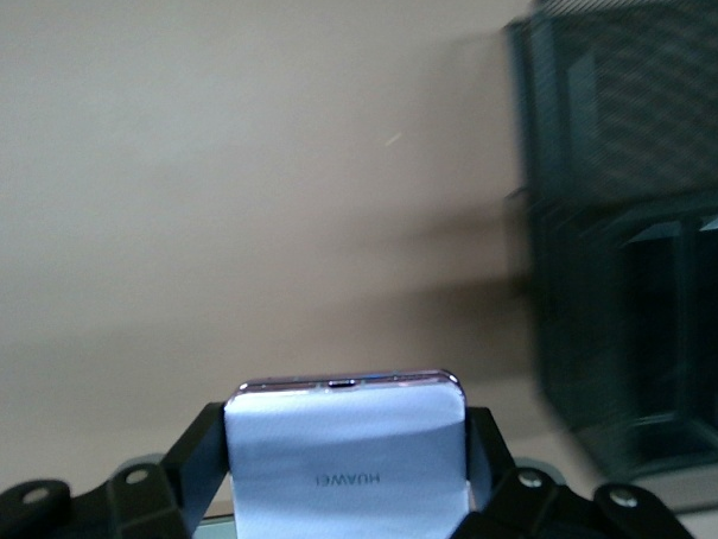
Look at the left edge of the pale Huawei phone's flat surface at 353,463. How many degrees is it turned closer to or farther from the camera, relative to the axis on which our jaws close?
0°
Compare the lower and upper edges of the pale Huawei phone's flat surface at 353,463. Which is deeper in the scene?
lower
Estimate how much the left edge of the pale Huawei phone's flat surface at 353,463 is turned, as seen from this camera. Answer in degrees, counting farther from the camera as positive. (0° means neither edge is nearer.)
3
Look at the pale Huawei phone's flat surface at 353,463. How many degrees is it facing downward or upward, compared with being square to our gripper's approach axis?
up by 1°
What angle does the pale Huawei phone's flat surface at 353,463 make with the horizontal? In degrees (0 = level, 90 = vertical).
6°
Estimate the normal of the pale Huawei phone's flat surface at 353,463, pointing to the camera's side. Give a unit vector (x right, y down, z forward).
x=-0.04, y=0.13, z=-0.99
